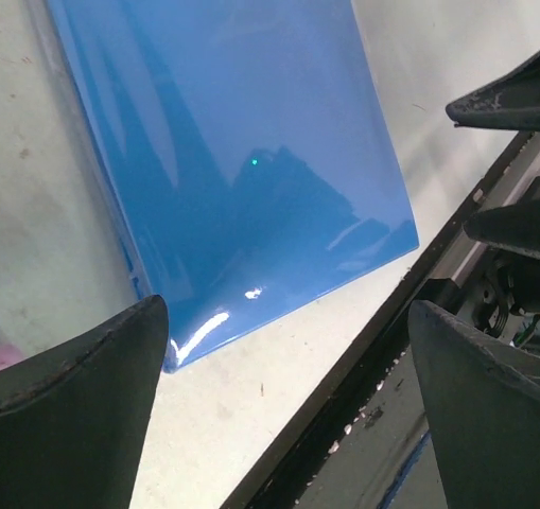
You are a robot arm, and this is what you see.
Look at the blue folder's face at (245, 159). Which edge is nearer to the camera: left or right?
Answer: left
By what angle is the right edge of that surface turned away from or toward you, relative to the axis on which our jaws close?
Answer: 36 degrees away
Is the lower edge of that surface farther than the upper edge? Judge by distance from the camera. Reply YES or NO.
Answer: NO
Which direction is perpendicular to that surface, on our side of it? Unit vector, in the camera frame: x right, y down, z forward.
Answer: x=0.55, y=-0.10, z=-0.83
